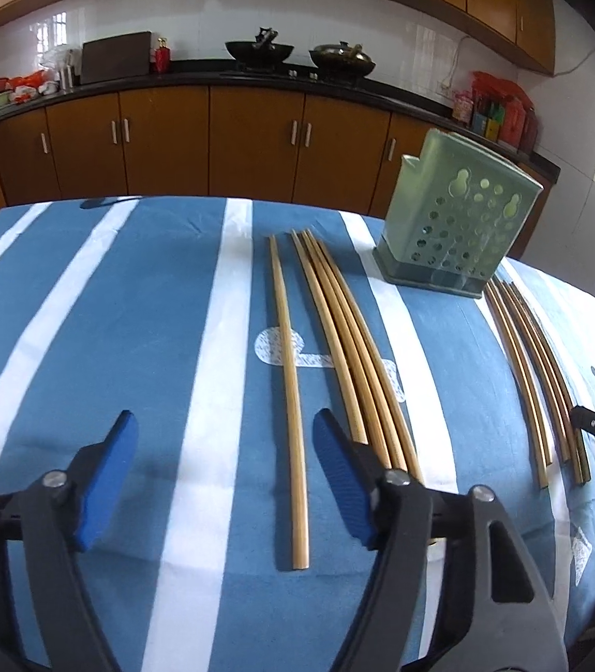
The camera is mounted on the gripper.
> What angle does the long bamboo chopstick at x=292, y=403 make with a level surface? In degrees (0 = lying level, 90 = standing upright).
1 degree
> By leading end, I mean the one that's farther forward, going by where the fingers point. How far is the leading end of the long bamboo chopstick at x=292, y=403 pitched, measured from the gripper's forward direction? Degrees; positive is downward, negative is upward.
-33
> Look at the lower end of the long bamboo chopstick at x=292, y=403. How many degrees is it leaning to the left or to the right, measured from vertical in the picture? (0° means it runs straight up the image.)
5 degrees right
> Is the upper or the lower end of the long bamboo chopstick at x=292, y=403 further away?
upper
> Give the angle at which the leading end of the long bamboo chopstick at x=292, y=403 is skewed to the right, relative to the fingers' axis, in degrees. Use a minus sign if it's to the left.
3
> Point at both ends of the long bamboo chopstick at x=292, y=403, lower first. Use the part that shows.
x=301, y=569 and x=272, y=236
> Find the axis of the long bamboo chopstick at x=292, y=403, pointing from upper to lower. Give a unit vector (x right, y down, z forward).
x=0.11, y=0.74, z=-0.67
